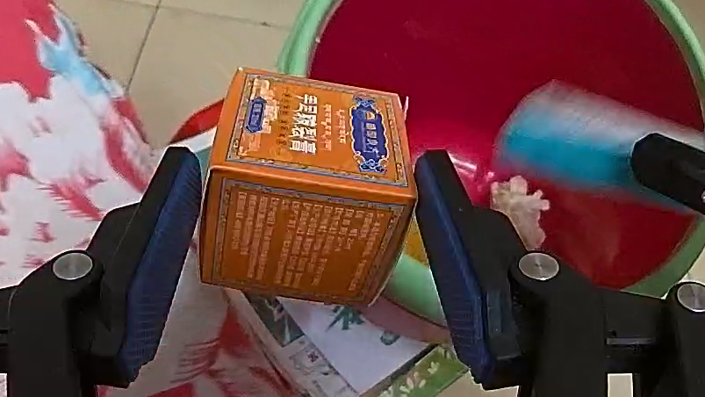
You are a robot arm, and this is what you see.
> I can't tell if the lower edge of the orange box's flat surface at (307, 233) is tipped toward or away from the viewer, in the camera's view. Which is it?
away from the viewer
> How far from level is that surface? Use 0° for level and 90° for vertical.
69°
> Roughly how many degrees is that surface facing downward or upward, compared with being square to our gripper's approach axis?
downward by 11°
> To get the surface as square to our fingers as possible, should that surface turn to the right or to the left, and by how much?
turn it to the right by 2°
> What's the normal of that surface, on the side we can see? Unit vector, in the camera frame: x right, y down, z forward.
x=0.04, y=0.70, z=-0.71
